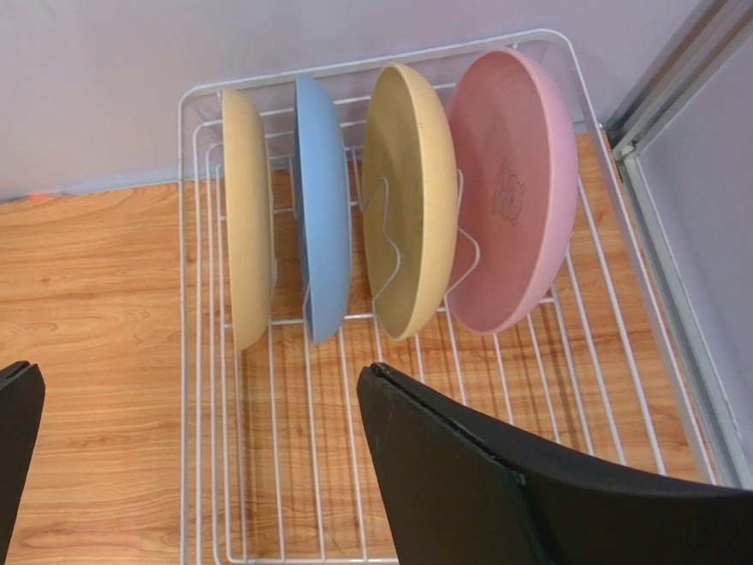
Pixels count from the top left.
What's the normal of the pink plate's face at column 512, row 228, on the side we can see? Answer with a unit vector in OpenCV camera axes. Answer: x=-0.98, y=-0.07, z=-0.18
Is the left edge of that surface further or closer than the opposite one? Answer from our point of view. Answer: Further
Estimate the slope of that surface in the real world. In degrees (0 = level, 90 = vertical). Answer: 85 deg
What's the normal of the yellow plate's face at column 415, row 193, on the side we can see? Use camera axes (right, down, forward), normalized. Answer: x=-0.98, y=0.04, z=-0.17
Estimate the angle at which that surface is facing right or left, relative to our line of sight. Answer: 76 deg left
